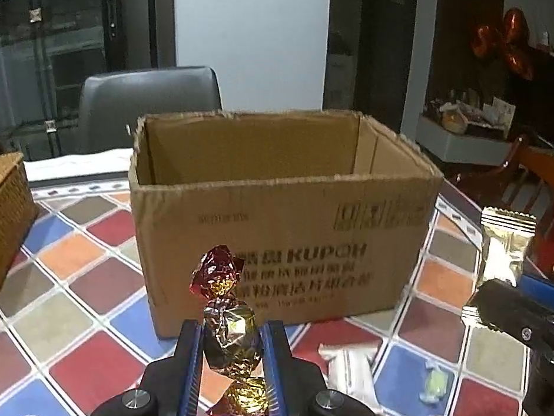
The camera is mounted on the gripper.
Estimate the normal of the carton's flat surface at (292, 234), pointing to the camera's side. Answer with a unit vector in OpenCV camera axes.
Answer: (0.24, 0.54, -0.81)
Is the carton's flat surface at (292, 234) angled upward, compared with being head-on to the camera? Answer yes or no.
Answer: No.
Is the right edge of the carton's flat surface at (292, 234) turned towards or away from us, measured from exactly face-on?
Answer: Away.
